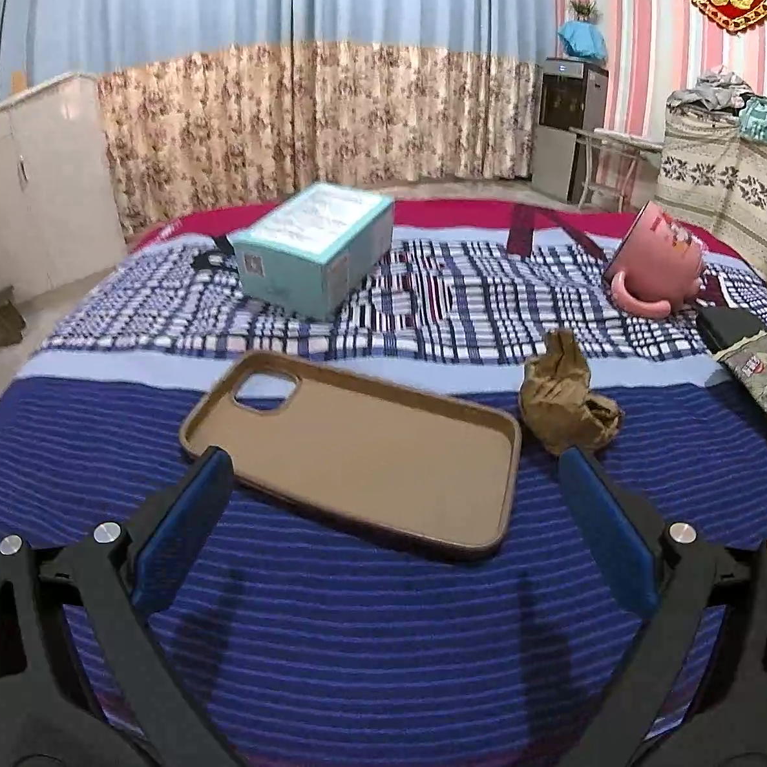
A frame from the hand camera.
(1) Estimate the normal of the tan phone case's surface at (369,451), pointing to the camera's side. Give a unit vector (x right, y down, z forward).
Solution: (-0.01, -0.73, -0.68)
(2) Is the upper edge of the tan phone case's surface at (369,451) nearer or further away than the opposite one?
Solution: further away
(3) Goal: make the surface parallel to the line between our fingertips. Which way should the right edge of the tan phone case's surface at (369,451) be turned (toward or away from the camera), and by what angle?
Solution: 0 degrees
